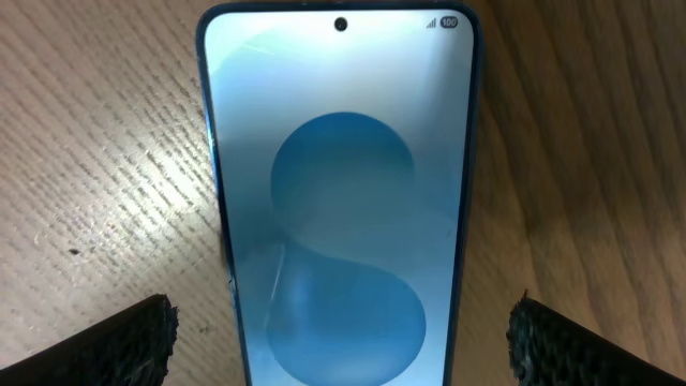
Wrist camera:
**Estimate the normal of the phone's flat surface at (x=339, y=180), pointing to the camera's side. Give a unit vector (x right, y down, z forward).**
(0.06, 0.31, -0.95)

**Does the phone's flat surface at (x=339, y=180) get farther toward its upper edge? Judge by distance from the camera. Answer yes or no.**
no

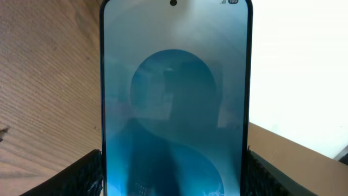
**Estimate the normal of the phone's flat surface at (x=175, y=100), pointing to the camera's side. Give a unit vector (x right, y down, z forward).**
(-0.02, 0.16, -0.99)

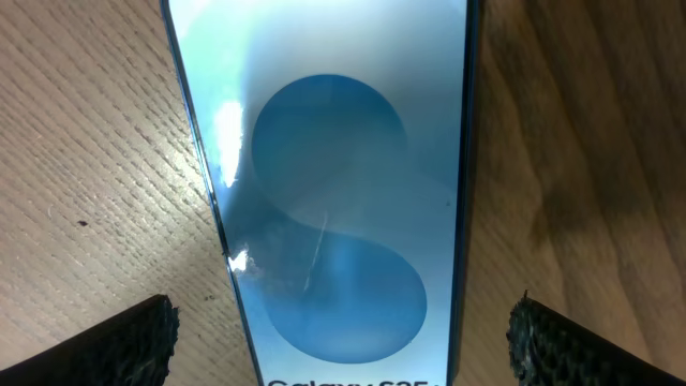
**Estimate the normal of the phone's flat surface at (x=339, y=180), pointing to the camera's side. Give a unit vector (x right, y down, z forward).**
(-0.06, 0.40, -0.92)

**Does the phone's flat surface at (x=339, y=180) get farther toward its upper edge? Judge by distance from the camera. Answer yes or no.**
no

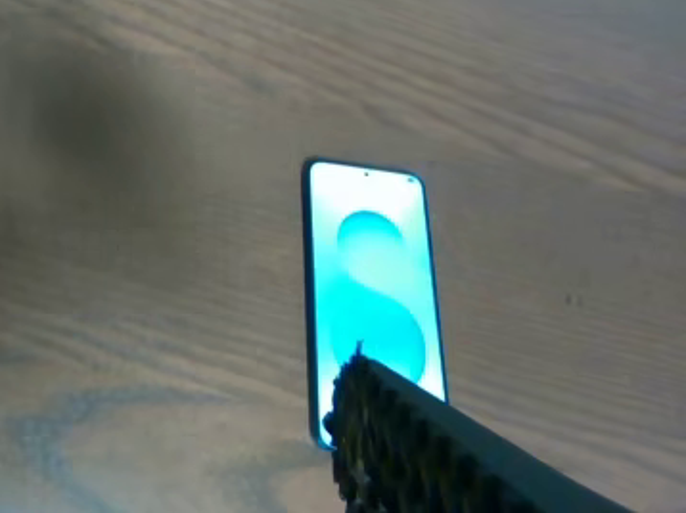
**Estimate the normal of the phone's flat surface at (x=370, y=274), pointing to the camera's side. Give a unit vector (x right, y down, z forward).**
(0.50, -0.19, -0.84)

